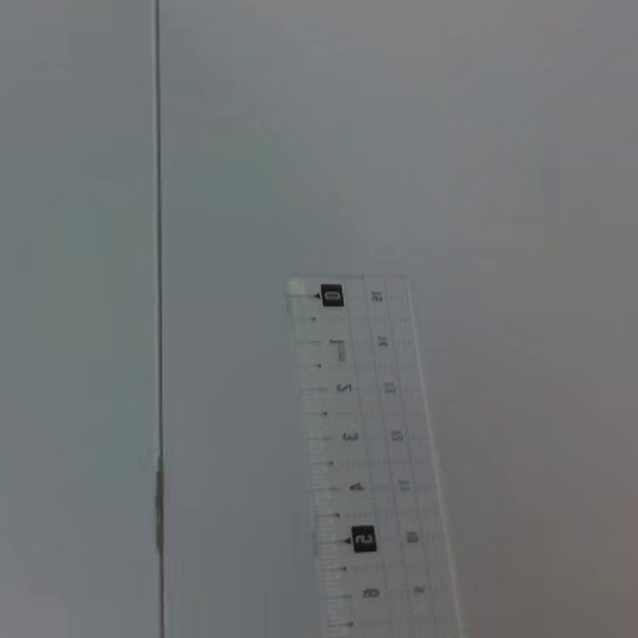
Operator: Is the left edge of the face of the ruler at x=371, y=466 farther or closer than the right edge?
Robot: farther
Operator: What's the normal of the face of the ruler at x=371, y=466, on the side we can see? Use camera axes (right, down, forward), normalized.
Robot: (-0.56, -0.02, -0.83)
